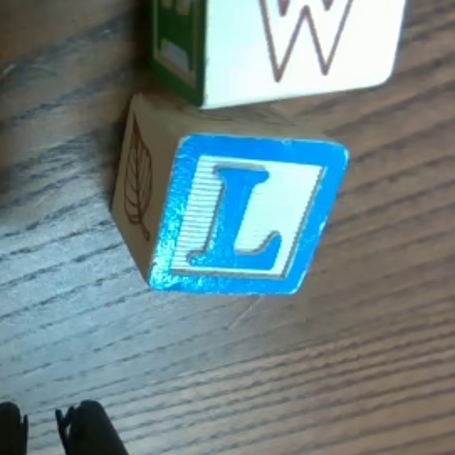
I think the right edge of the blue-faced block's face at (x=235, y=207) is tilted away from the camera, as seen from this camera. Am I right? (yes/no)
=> yes
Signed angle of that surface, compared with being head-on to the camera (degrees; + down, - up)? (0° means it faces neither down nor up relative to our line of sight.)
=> 27
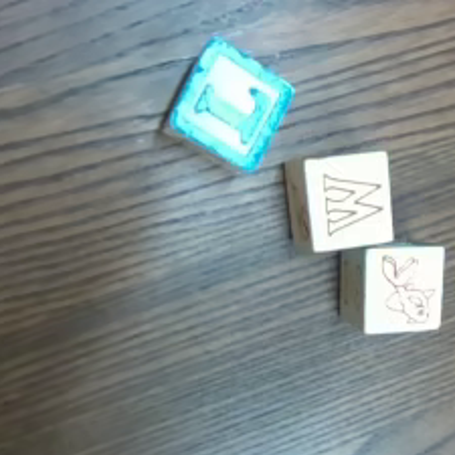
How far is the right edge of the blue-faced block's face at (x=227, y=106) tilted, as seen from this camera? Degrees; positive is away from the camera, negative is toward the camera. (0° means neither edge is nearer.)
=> 9
